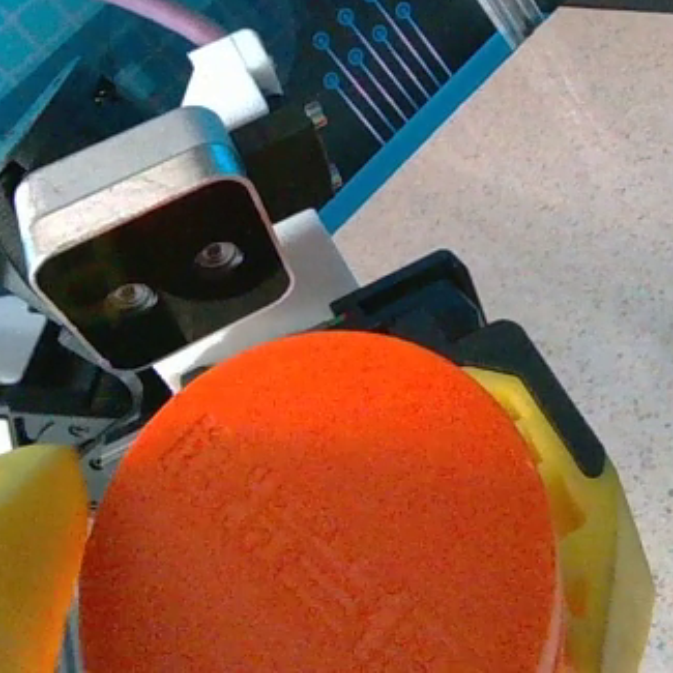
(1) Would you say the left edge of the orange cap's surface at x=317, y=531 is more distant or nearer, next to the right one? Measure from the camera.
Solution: More distant.
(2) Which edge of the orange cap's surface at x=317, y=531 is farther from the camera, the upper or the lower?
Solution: Upper.
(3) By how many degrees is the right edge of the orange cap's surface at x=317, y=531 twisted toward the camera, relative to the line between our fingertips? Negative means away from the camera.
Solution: 7
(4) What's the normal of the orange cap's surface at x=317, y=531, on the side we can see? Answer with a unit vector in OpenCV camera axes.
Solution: x=-0.18, y=-0.51, z=-0.84
